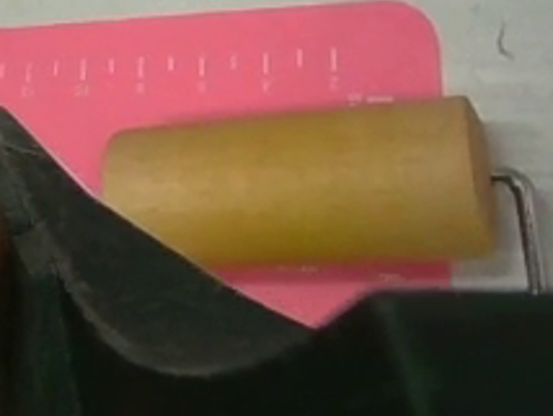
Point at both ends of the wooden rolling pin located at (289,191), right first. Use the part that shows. (496,189) and (101,192)
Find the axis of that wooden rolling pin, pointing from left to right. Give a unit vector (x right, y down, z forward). (0.97, -0.03, -0.23)
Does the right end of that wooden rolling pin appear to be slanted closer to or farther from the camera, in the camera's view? closer
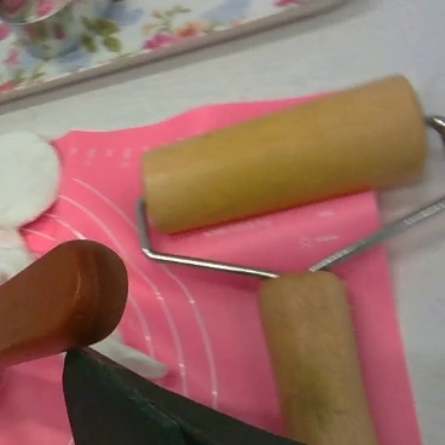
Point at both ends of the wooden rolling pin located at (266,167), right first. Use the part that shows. (425,119) and (145,203)
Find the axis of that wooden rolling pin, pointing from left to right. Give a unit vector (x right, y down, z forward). (0.96, -0.25, -0.09)
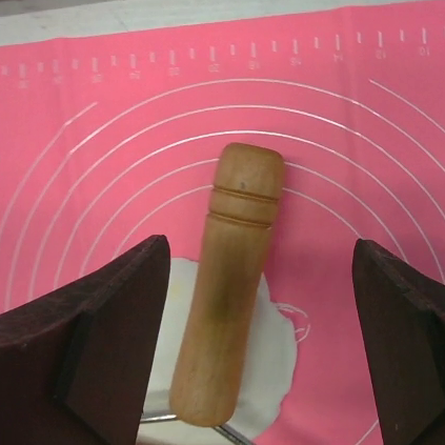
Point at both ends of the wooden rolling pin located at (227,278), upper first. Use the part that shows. (252,146) and (200,426)
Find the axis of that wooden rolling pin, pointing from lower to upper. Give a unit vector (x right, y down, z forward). (0.18, -0.98, -0.13)
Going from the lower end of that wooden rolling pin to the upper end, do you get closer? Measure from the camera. yes
